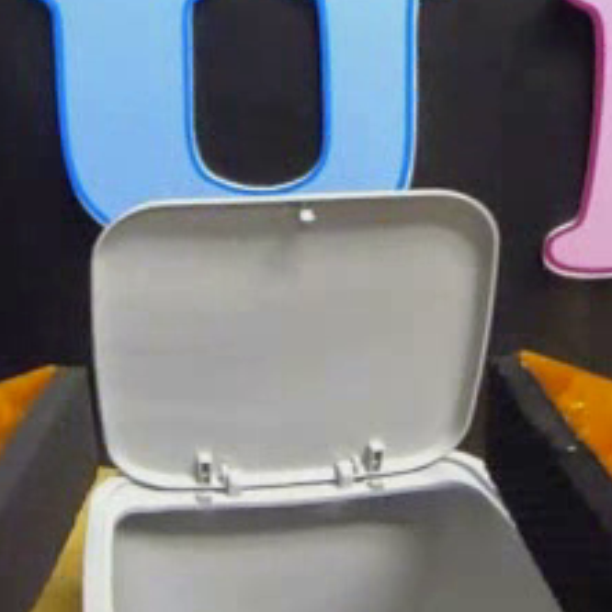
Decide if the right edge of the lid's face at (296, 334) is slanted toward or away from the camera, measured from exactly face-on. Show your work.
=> Normal (right, down, forward): (0.25, 0.45, -0.85)
Result: away
